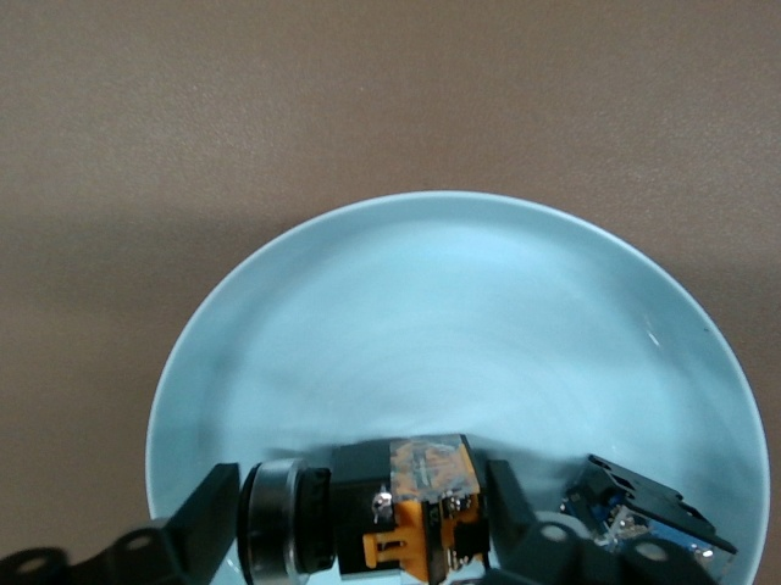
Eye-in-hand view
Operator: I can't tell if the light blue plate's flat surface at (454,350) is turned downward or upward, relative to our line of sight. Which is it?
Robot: down
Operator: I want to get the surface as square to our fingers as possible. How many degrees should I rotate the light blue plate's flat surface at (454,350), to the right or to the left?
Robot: turn it right by 6 deg
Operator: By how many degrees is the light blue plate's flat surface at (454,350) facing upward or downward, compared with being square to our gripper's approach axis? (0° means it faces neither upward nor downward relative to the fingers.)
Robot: down by 5 deg
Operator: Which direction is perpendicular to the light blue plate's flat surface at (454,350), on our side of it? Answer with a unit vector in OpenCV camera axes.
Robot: (-0.11, 0.16, -0.98)
